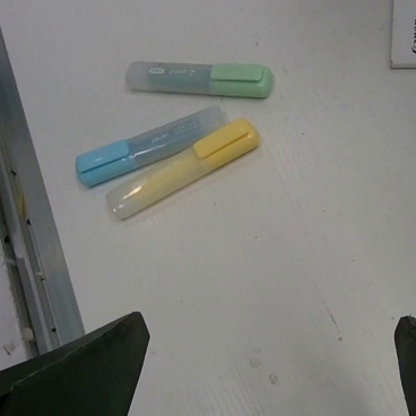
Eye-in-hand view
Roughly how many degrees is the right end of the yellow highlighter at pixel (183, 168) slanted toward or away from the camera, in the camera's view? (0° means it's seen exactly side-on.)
6 deg toward
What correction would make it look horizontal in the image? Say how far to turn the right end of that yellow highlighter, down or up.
turn it 30 deg down
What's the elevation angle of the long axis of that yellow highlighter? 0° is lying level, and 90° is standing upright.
3 deg
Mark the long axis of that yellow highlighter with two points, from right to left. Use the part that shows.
(254, 128) and (111, 210)
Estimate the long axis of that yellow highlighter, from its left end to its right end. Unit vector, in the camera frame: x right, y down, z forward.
x=0.86, y=-0.50, z=-0.10
